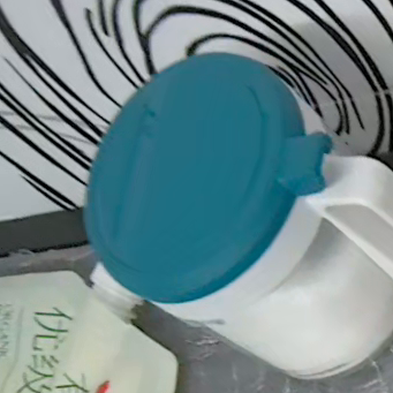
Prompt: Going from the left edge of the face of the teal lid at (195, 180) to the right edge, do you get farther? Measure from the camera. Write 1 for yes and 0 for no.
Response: 0

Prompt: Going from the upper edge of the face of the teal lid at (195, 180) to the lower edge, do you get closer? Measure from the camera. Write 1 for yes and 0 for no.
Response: 1

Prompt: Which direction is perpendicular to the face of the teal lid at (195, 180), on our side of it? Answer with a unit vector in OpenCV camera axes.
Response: [-0.68, -0.43, -0.59]

